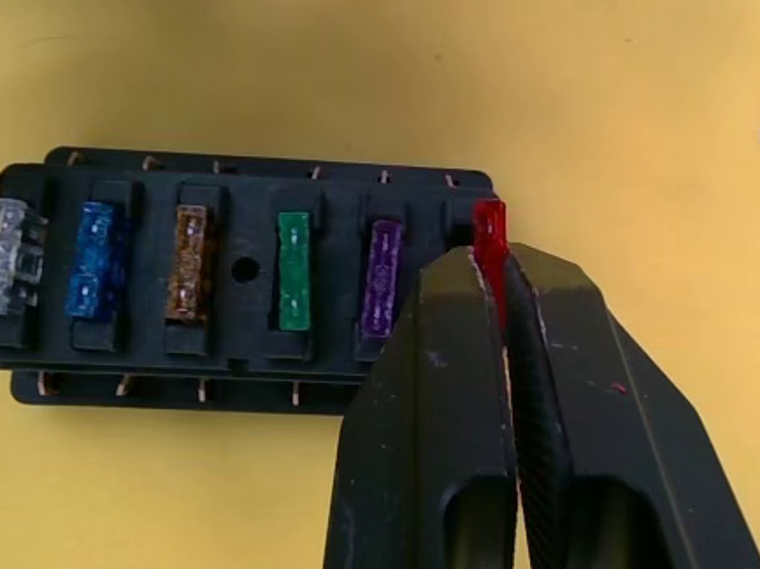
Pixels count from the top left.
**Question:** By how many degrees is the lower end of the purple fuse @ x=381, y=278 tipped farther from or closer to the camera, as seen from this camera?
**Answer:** closer by 4°

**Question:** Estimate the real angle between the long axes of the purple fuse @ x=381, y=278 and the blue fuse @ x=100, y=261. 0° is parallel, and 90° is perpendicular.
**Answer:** 5°

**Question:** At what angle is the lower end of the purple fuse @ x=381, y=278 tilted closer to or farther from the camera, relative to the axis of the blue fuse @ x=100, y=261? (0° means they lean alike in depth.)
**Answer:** farther by 3°

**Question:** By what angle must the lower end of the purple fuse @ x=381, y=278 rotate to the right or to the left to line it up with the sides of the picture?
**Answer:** turn it right by 7°

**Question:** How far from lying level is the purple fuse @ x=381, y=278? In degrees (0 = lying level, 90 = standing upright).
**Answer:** 1°

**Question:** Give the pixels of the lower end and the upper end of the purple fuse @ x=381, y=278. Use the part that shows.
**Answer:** x=374, y=338 and x=388, y=220

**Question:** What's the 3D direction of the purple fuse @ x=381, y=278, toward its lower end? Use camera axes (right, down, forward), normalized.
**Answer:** x=-0.11, y=0.99, z=-0.07

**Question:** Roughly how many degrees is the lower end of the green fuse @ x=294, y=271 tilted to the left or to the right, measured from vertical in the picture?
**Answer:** 0°

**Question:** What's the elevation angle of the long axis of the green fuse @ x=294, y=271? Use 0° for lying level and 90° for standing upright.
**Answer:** 3°

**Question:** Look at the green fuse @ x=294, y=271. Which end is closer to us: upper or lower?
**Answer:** lower

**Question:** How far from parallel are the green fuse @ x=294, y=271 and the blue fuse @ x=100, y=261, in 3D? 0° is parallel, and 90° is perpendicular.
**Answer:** 4°

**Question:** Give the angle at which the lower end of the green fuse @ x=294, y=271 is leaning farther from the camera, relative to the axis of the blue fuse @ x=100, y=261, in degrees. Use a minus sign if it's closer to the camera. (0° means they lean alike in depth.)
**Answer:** -2

